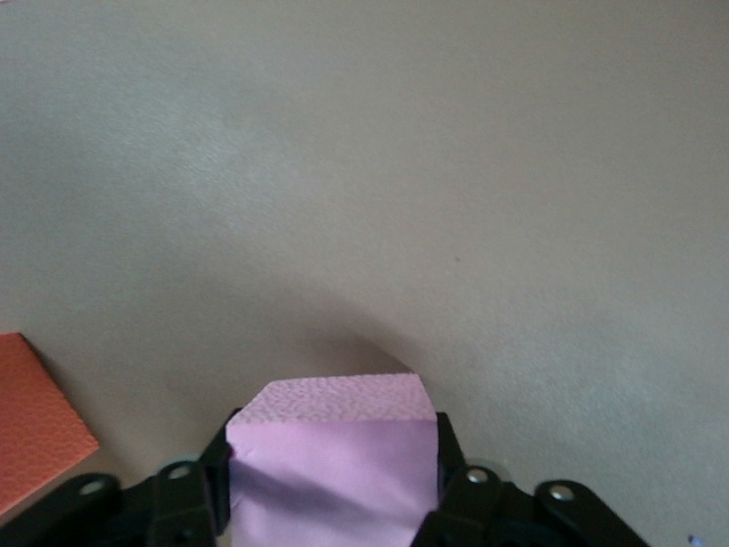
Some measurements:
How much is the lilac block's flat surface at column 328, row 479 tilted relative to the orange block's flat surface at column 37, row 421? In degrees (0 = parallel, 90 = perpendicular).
86°
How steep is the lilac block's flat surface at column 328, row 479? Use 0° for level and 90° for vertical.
5°
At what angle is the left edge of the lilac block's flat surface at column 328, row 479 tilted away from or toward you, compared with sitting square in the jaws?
1° away from me
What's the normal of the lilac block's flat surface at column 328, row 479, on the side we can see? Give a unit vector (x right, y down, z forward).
(-0.03, -0.06, -1.00)
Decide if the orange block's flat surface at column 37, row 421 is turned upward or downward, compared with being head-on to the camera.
Upward
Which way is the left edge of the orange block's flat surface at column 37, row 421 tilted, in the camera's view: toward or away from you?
Toward me
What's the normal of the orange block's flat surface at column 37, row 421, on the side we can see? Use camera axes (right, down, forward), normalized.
(0.82, -0.56, -0.06)
